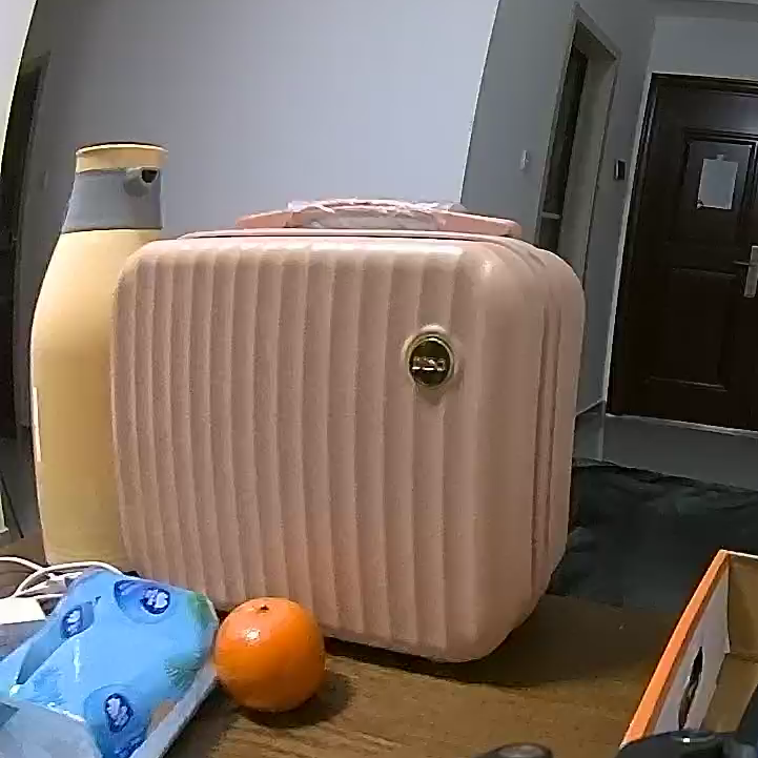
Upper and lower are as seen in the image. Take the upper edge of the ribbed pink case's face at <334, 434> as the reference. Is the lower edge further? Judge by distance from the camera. Yes.
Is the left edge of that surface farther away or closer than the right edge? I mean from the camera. Farther away.
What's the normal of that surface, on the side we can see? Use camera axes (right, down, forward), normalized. x=-0.48, y=0.13, z=-0.87
